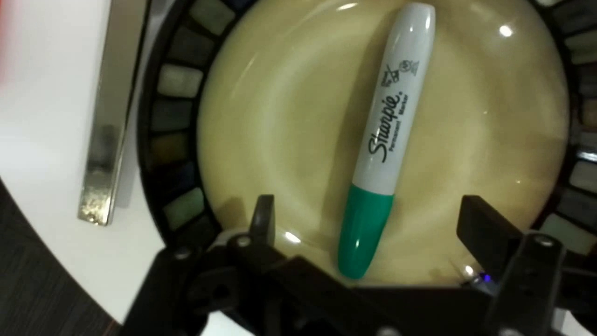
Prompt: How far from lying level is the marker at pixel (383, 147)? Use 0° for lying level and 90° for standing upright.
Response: 3 deg

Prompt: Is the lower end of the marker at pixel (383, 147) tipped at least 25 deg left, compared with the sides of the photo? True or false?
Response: false

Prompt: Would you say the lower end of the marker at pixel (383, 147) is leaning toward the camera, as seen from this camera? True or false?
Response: false

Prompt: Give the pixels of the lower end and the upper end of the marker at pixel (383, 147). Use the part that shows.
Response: (348, 278) and (421, 3)

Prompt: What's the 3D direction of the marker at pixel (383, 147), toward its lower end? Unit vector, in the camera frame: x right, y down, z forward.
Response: x=-0.19, y=0.95, z=0.24

